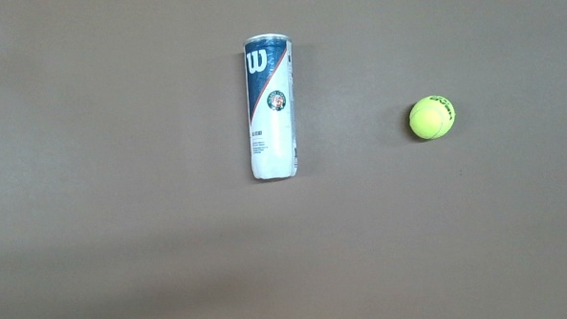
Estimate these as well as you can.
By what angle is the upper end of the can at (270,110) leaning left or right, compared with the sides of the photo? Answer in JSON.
{"direction": "left", "degrees": 5}
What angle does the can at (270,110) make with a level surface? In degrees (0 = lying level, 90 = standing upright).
3°
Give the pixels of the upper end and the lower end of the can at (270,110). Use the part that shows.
(264,34) and (276,178)
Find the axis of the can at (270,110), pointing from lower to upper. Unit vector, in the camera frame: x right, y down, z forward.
x=-0.08, y=-0.99, z=-0.07
